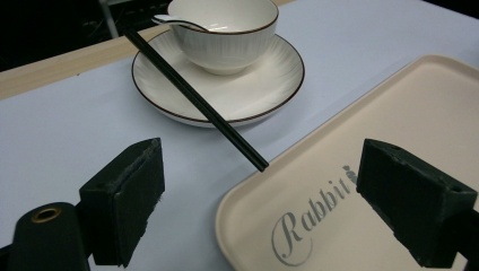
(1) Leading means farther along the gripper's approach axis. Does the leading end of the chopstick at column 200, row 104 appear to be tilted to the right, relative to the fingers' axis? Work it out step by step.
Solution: Ends: upper column 126, row 28; lower column 264, row 168
Axis, lower to upper (right, down, forward): (-0.64, -0.63, 0.45)
Fingers: (0.00, -0.30, 0.95)
Result: no
